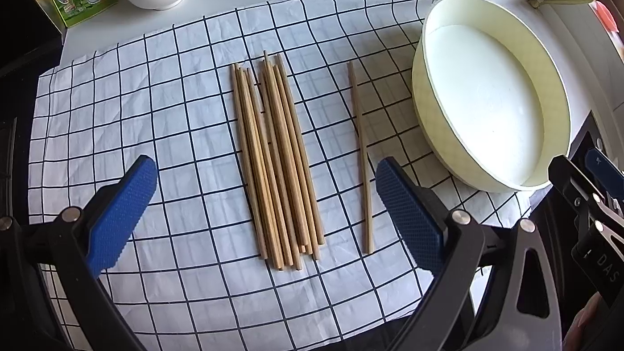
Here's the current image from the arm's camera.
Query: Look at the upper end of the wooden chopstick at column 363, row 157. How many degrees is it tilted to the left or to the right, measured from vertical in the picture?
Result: left by 6°
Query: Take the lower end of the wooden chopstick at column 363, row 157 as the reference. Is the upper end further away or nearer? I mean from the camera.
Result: further away
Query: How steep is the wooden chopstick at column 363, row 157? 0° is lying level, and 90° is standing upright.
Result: 0°
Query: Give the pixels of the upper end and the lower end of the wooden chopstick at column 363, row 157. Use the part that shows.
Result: column 349, row 61 and column 369, row 253
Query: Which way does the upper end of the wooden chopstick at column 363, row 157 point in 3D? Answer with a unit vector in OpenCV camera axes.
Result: x=-0.04, y=-0.98, z=0.20
